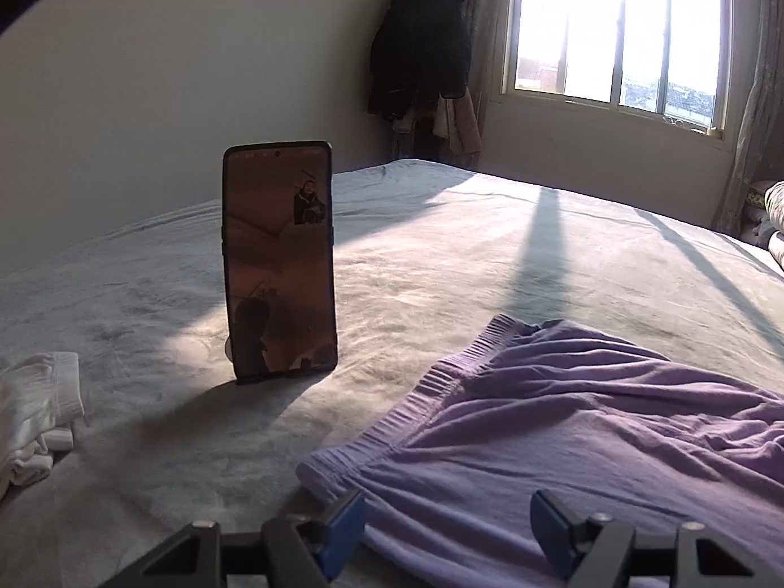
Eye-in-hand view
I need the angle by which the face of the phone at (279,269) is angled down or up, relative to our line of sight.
down by 1°
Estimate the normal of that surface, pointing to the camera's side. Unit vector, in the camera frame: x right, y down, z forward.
x=0.27, y=0.08, z=-0.96
